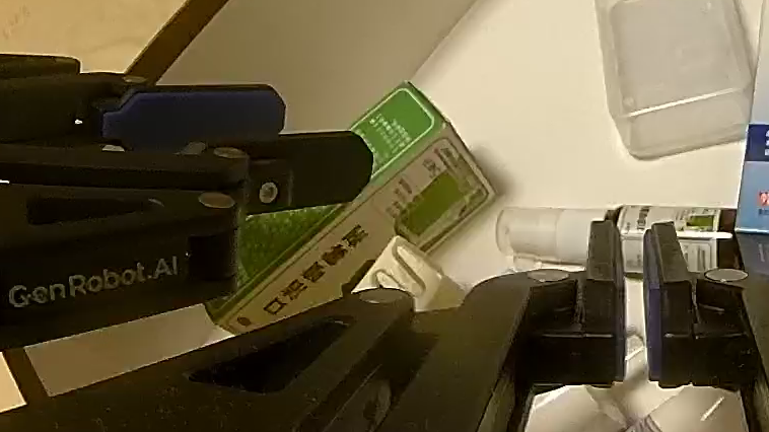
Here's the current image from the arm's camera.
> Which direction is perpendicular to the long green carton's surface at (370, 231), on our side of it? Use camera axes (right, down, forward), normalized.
x=0.48, y=0.61, z=-0.63
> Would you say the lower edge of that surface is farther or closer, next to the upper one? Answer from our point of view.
farther
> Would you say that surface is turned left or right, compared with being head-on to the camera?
right
